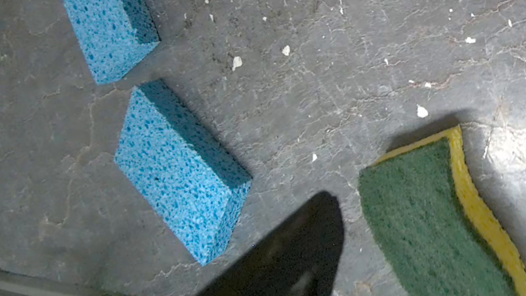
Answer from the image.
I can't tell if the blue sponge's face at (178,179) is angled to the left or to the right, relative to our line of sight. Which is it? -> To the left
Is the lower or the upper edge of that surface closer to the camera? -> The upper edge
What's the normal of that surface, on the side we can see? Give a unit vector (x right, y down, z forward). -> [-0.77, 0.34, -0.54]
